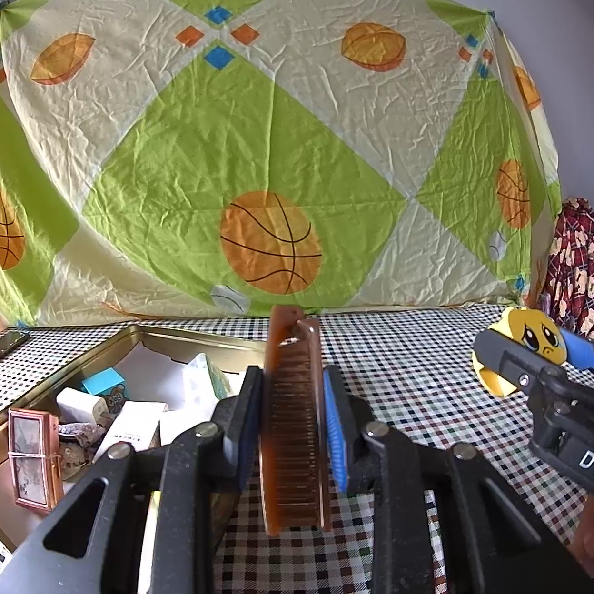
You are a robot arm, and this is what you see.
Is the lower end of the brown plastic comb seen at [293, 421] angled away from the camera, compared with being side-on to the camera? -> nope
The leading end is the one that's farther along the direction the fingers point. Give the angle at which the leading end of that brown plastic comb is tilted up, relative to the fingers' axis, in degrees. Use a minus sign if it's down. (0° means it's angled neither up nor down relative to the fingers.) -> 42
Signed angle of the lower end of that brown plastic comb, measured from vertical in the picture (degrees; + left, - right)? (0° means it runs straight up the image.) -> -1
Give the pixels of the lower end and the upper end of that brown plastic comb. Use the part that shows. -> [295, 535] and [292, 304]
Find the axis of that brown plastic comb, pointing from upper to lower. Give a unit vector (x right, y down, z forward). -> [0.02, 0.83, -0.56]
